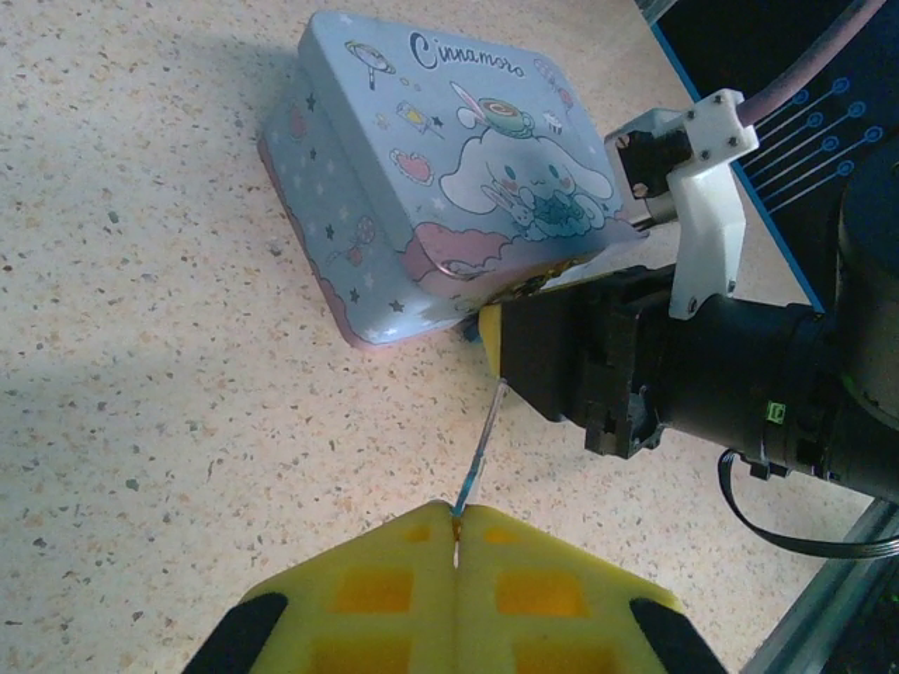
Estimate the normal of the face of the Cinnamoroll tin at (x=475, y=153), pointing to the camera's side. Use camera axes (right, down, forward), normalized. x=0.55, y=-0.41, z=-0.73
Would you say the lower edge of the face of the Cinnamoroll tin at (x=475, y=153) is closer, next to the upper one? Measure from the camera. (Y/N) Y
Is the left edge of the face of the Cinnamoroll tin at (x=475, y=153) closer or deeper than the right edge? closer
